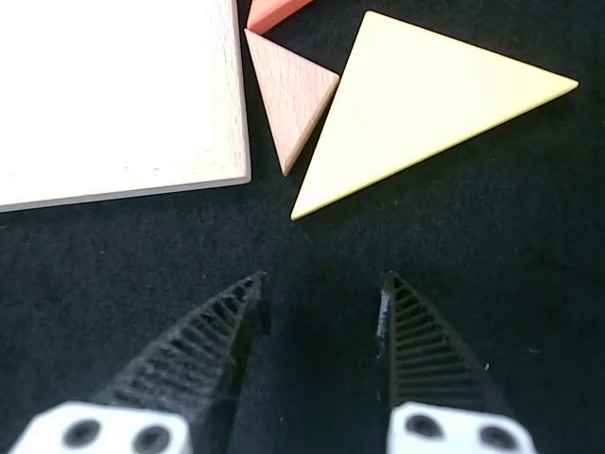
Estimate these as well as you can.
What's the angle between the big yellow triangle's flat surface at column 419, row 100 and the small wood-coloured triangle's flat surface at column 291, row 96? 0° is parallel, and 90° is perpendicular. 4°
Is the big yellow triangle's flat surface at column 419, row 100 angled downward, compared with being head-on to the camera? No
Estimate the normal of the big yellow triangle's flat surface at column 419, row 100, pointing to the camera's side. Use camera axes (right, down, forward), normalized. [-0.04, -0.12, -0.99]
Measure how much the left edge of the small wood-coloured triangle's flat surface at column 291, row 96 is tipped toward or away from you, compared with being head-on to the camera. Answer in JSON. {"direction": "away", "degrees": 3}
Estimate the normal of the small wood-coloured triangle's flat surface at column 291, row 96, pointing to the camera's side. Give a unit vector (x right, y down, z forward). [-0.02, -0.05, -1.00]
